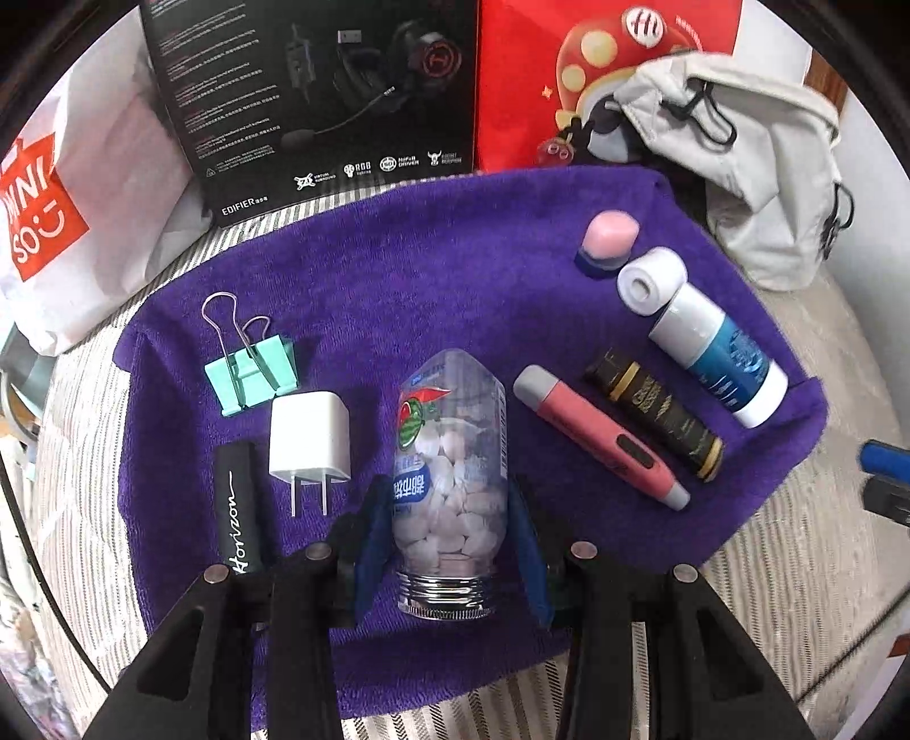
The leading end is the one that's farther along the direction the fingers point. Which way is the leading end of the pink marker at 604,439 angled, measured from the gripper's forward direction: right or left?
Left.
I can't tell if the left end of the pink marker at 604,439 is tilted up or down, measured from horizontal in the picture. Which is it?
Up.
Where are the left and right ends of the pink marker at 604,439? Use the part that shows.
518,376 and 686,504
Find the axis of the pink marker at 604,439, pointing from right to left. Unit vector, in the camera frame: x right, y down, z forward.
[-0.77, -0.56, 0.29]
